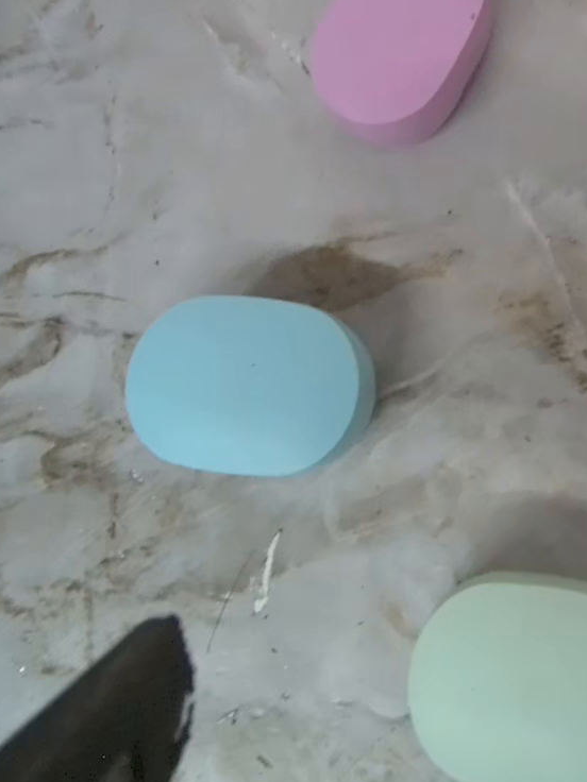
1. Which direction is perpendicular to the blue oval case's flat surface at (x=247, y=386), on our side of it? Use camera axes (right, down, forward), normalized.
x=-0.36, y=-0.06, z=-0.93
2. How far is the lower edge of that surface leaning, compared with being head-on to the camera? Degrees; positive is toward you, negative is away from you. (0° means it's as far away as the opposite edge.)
4
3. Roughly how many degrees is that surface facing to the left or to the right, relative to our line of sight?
24 degrees to the left
